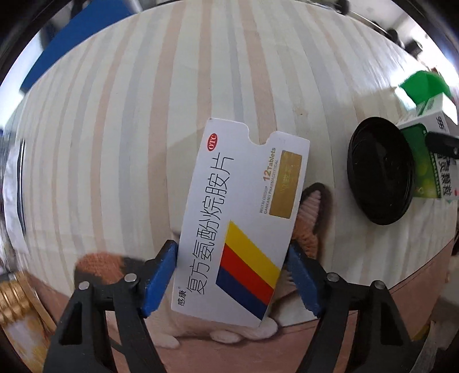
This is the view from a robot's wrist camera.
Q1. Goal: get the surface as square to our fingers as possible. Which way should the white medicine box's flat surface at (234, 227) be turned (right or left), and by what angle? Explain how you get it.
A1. Normal (right, down, forward): (-0.05, -0.07, -1.00)
Fingers: (0.00, -0.21, 0.98)
Result: Turn it right by 3 degrees

